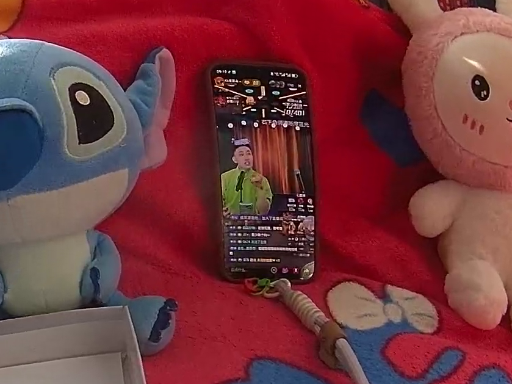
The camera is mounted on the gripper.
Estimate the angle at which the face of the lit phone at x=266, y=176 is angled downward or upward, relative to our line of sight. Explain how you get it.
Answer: Normal (right, down, forward): [0.21, 0.01, -0.98]
Result: upward by 2 deg
